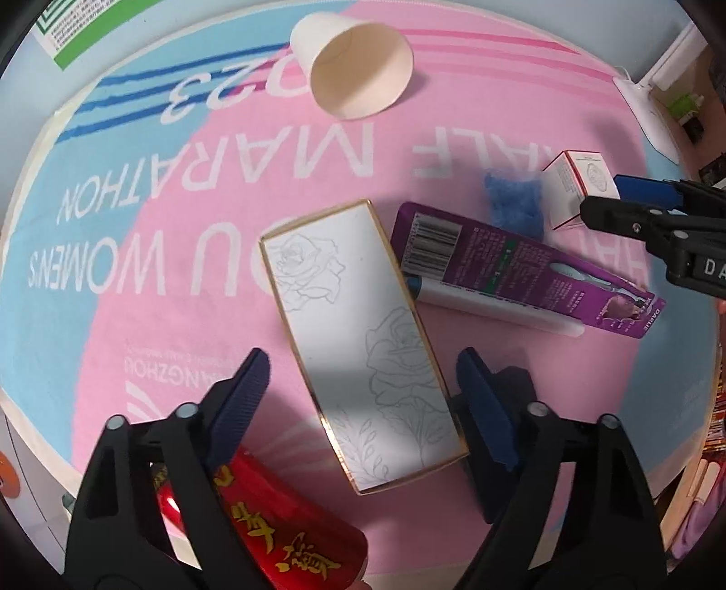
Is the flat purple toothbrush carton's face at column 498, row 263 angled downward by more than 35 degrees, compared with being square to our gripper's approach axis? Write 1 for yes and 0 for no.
0
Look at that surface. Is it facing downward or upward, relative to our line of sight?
Down.
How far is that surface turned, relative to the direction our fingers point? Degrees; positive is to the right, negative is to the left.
-9
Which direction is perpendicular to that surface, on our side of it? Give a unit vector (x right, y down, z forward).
[-0.14, 0.53, -0.84]
